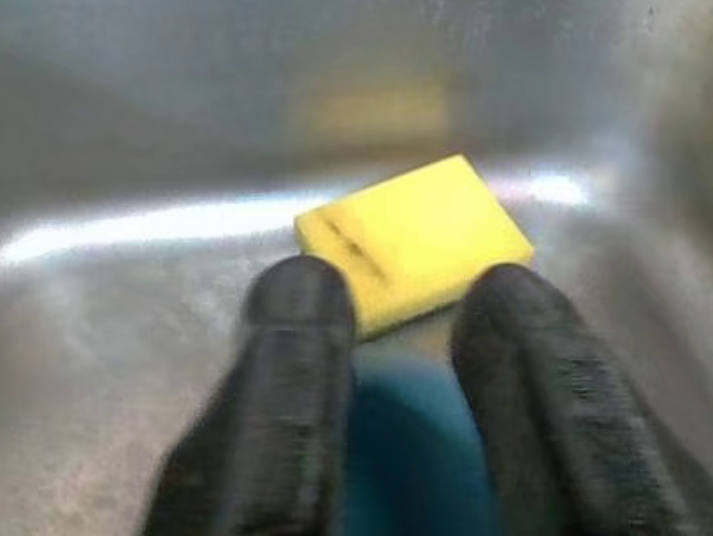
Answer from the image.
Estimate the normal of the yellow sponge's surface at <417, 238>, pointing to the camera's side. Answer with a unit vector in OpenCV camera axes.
x=0.06, y=-0.49, z=-0.87

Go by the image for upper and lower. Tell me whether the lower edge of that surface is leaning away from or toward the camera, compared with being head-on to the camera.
toward the camera

